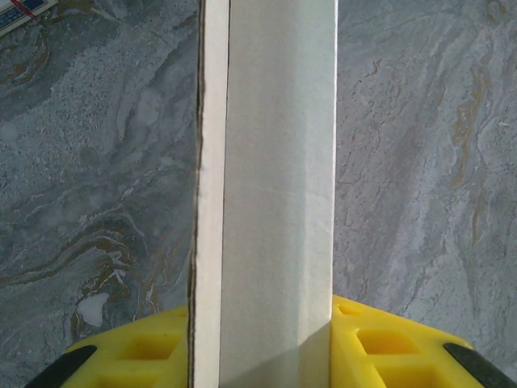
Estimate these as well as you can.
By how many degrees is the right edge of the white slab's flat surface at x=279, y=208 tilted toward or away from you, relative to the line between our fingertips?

Away from me by 9°.

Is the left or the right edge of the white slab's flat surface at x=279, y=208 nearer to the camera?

The left edge.

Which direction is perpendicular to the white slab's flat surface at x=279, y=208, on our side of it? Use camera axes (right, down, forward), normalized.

x=0.14, y=-0.02, z=-0.99

